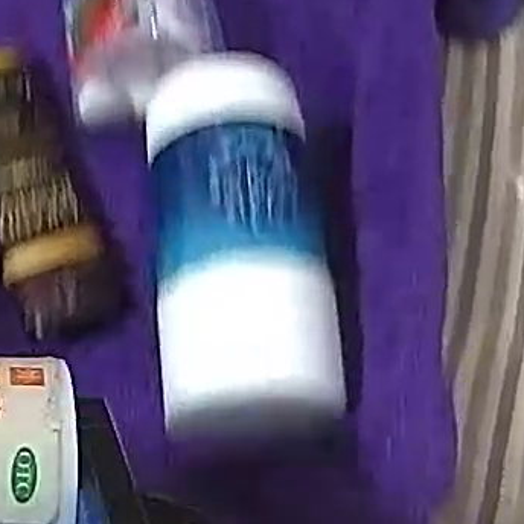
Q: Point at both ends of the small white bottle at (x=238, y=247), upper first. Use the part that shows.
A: (x=214, y=55) and (x=255, y=440)
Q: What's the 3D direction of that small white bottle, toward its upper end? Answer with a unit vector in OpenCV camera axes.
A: x=-0.11, y=-0.89, z=0.44
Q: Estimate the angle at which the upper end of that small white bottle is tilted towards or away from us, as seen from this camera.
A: 29° away
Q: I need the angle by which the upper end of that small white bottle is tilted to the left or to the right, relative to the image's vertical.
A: 6° left
